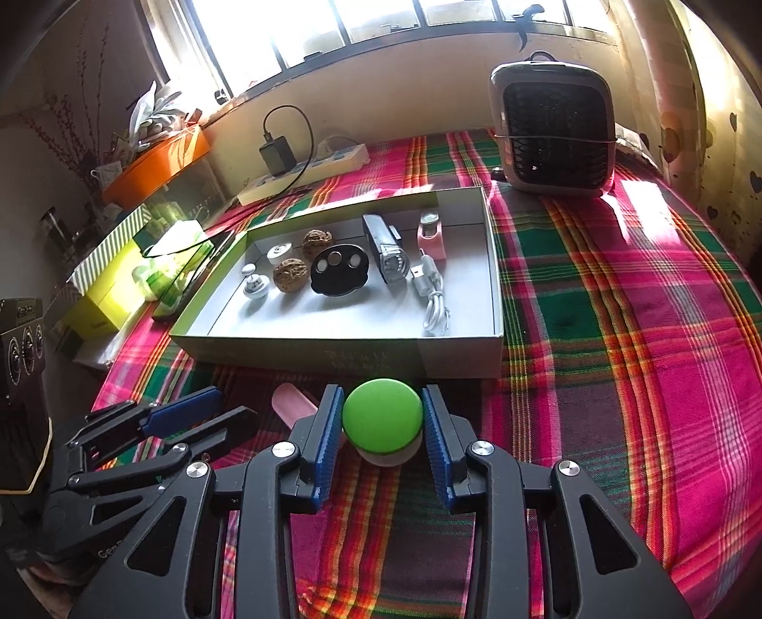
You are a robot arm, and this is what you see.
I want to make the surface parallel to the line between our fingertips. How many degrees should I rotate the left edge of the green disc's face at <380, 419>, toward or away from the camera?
Turn it toward the camera by 11°
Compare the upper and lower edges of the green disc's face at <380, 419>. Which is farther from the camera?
Upper
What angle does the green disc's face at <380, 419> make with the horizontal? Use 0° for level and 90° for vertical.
8°
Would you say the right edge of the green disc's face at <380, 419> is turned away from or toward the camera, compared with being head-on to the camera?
Toward
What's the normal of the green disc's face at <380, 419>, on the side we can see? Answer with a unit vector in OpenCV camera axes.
[-0.17, -0.61, -0.77]
